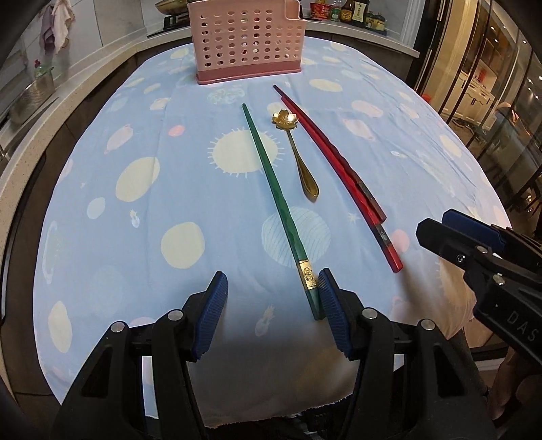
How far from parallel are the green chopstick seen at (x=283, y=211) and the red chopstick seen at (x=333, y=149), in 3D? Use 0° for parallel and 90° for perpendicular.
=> 6°.
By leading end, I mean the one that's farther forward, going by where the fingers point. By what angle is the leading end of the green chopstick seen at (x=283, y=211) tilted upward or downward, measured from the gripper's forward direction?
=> 45° upward.
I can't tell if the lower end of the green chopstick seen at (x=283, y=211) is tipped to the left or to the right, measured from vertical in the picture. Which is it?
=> To the right.
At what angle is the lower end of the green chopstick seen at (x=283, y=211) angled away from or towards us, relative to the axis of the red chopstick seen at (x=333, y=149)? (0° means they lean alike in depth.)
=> 2° towards us.
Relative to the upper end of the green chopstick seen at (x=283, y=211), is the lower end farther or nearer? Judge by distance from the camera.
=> Nearer.
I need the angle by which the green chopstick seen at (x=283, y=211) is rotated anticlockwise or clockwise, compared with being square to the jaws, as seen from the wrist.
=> 21° anticlockwise.
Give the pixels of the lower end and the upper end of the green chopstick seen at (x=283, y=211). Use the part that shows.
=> (x=321, y=319) and (x=243, y=103)
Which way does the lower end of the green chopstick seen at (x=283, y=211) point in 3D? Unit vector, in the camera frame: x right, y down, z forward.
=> x=0.27, y=0.84, z=-0.48
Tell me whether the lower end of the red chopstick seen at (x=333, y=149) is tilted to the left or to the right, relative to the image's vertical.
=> To the right.
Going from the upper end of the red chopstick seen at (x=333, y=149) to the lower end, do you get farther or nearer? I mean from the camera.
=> Nearer.
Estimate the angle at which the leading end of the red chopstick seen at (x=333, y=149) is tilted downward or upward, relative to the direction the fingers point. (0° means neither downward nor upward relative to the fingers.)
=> 45° upward.
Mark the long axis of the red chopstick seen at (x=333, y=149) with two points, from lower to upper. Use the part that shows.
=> (x=385, y=220) and (x=273, y=86)
